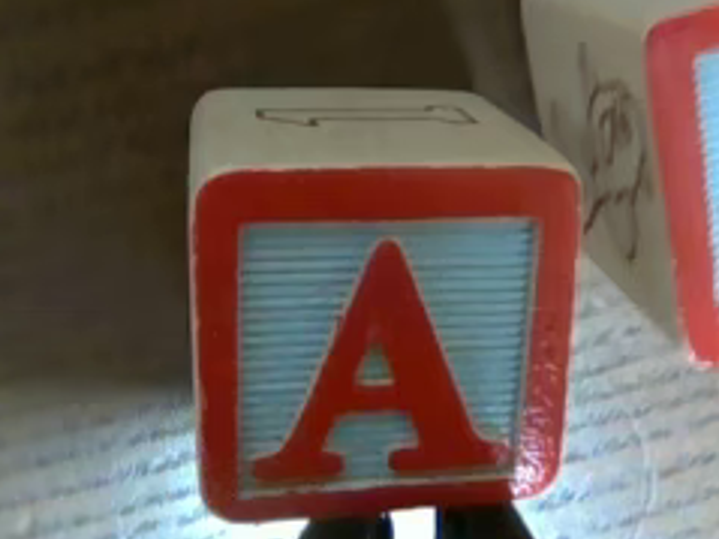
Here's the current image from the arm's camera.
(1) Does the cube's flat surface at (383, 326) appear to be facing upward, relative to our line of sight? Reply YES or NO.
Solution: NO
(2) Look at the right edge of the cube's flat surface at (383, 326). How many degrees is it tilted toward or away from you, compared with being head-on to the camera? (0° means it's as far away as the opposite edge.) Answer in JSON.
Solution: {"direction": "away", "degrees": 8}
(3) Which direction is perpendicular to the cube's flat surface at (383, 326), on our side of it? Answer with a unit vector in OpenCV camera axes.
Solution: [0.11, 0.32, -0.94]
